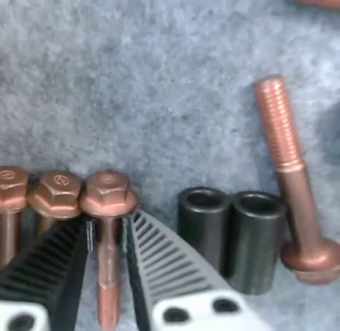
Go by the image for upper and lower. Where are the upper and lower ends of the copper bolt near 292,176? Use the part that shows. 268,77 and 318,284
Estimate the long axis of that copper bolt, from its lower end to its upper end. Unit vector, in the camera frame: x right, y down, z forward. (-0.32, -0.89, -0.32)
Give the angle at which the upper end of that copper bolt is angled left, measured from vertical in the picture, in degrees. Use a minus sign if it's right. 14
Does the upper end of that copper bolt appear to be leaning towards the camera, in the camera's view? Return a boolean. true
